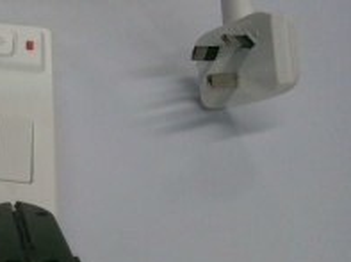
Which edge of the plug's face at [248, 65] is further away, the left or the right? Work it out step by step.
Normal (right, down, forward): x=-0.56, y=0.06, z=-0.83
Result: the left edge
